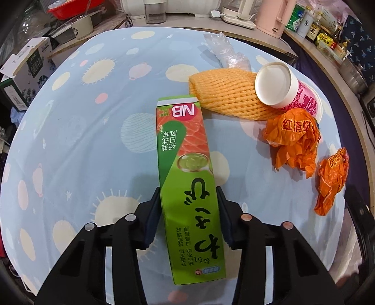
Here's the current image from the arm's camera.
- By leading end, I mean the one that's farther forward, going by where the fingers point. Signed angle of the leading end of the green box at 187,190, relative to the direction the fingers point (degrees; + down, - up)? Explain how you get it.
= Ends: upper 177,96; lower 199,283
Axis, lower to upper (right, down, forward): (-0.11, -0.93, 0.36)
Fingers: (-0.01, -0.27, 0.96)
Result: -54
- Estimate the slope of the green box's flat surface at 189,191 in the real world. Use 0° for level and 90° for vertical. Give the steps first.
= Normal (right, down, forward): (0.01, -0.36, -0.93)
Up: (0.08, -0.35, -0.93)
Result: 4 degrees.
